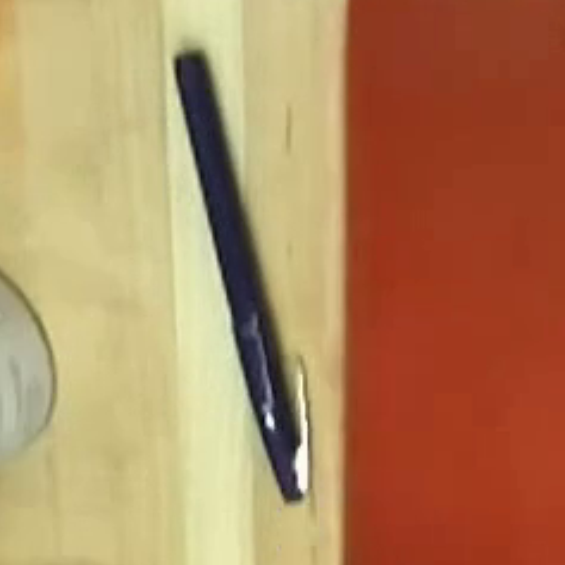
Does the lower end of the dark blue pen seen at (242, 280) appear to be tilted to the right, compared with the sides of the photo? yes
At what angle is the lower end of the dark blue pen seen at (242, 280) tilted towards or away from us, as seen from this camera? away by 12 degrees
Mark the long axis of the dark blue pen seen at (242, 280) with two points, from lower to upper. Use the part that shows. (299, 500) and (184, 51)
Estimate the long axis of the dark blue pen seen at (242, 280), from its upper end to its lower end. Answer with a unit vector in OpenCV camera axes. [0.24, 0.95, 0.21]
